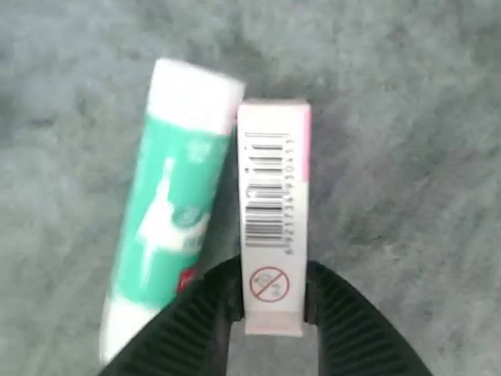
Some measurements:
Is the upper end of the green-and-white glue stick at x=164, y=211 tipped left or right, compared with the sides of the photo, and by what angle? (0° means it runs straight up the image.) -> 15 degrees right.
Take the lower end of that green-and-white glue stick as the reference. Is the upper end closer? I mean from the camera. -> Yes.
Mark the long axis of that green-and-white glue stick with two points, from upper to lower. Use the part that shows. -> x=202, y=68 and x=122, y=364
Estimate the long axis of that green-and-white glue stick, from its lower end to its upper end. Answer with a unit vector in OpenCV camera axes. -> x=0.30, y=-0.92, z=-0.25
